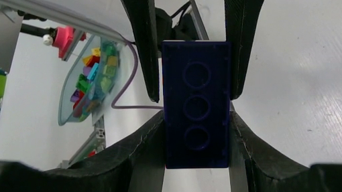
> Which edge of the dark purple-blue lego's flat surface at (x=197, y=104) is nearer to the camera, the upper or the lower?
The upper edge.
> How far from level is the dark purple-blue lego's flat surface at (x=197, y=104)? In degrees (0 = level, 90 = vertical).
56°.
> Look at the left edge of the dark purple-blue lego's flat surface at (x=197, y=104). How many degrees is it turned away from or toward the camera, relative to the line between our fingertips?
Toward the camera by 4°.
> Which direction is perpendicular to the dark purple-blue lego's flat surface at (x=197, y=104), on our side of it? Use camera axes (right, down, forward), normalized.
(-0.08, 0.26, -0.96)
